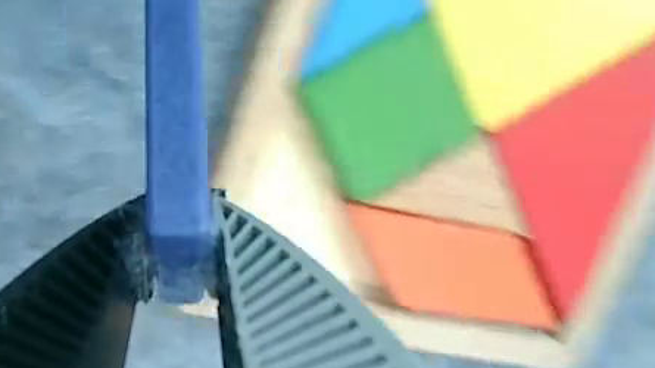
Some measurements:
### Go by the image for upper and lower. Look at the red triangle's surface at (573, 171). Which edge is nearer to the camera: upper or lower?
the upper edge

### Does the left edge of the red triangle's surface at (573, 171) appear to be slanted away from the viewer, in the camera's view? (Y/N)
N

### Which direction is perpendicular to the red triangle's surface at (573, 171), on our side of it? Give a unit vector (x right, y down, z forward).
(0.37, 0.35, -0.86)

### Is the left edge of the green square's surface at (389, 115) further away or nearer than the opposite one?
nearer

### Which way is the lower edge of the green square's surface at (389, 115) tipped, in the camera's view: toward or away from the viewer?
away from the viewer

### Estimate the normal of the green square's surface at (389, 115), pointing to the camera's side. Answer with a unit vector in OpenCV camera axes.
(0.35, 0.33, -0.88)

